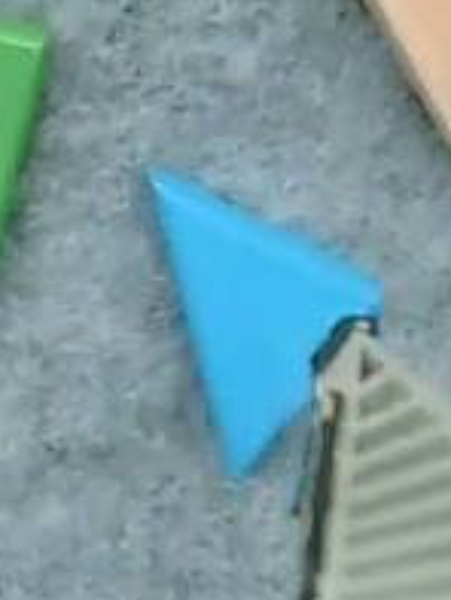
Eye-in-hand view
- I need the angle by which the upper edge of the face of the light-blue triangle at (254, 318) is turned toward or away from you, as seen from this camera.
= 25° toward me
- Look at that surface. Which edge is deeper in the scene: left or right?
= The right edge
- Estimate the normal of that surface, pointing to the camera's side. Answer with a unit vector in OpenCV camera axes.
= (0.15, 0.40, -0.90)
